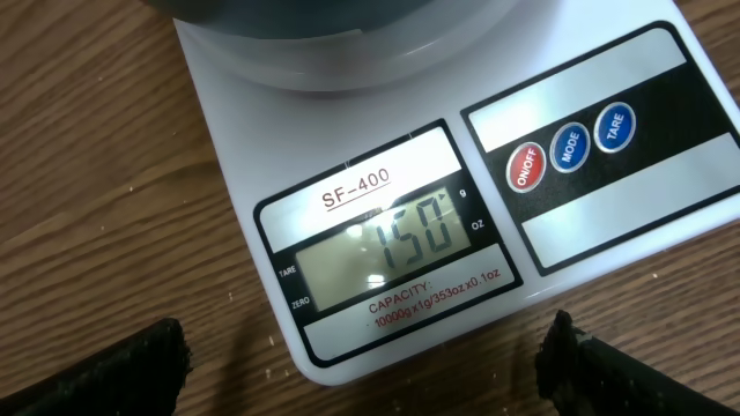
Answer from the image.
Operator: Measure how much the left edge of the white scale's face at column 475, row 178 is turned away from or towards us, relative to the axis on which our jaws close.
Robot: away from us by 7 degrees
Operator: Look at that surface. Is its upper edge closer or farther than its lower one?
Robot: farther
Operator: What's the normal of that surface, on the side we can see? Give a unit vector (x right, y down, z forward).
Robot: x=-0.12, y=-0.12, z=-0.99
